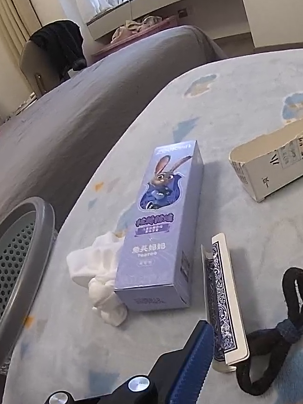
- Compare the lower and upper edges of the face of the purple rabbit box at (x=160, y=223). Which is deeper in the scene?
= upper
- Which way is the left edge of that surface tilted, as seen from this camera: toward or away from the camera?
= away
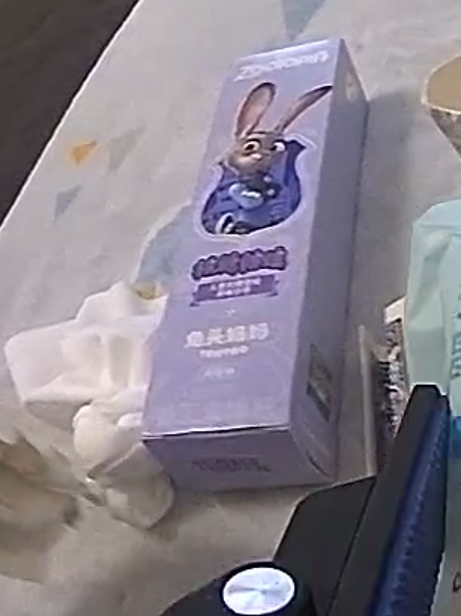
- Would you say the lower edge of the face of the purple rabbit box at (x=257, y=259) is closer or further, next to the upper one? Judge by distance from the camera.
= closer
